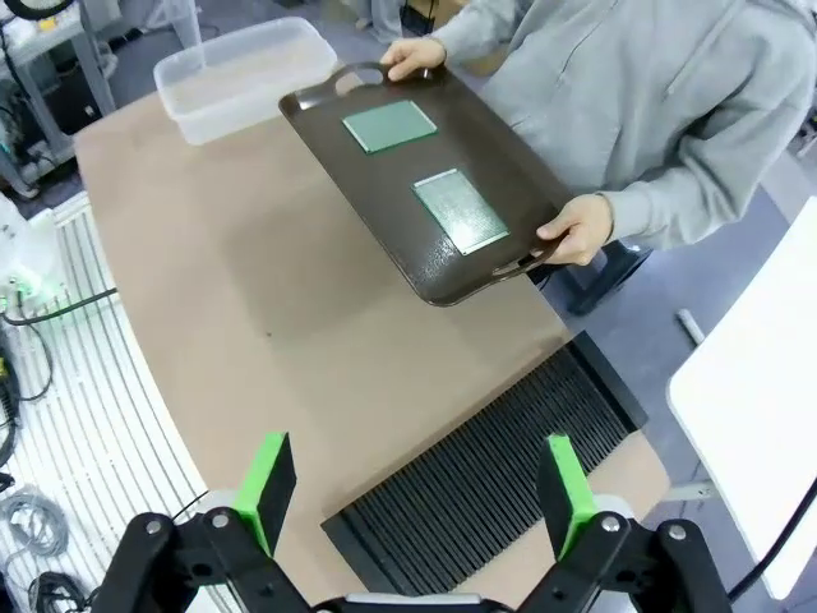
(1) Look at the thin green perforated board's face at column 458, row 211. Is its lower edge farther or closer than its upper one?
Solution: Closer
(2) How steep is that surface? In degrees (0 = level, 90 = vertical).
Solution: 3 deg
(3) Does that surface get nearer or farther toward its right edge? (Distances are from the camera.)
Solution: Farther
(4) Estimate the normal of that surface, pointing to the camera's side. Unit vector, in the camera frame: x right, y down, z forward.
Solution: x=0.15, y=-0.43, z=-0.89
